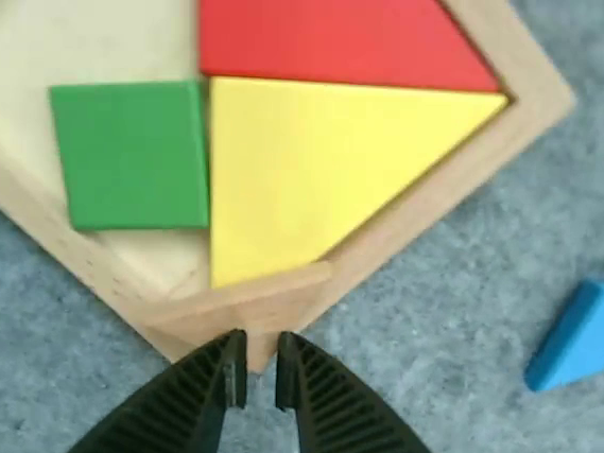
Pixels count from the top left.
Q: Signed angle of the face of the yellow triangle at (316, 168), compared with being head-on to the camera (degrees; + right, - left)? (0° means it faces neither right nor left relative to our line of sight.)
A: 4
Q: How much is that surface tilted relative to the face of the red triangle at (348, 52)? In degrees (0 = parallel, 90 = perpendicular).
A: 2 degrees
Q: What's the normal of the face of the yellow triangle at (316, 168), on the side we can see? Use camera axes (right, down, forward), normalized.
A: x=0.05, y=0.24, z=-0.97
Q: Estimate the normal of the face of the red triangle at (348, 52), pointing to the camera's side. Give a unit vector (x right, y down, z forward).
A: x=0.03, y=0.22, z=-0.98
